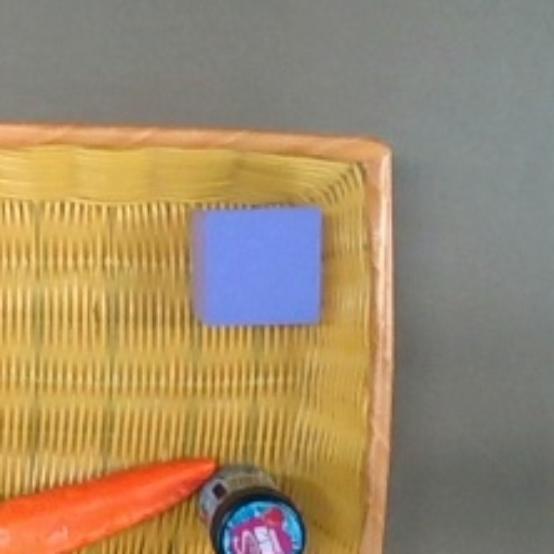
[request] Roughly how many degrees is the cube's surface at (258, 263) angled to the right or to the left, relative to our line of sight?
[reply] Right by 10°
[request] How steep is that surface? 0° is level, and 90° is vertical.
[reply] 0°
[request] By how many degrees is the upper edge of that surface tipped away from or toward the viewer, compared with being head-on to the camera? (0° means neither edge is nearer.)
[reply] Toward by 2°
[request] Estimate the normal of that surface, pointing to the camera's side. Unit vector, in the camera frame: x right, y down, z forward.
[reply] [0.19, 0.05, -0.98]
